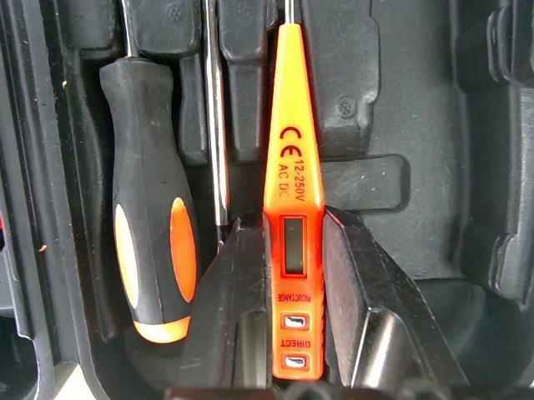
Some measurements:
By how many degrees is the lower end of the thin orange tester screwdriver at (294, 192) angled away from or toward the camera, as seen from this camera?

8° away from the camera.

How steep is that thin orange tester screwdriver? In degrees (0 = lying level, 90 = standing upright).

0°.

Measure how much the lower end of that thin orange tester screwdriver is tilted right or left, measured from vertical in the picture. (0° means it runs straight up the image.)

2° right.

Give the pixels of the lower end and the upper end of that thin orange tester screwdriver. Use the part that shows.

(299, 379) and (288, 0)

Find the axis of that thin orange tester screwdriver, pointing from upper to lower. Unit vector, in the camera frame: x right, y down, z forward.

[0.04, 0.99, 0.12]

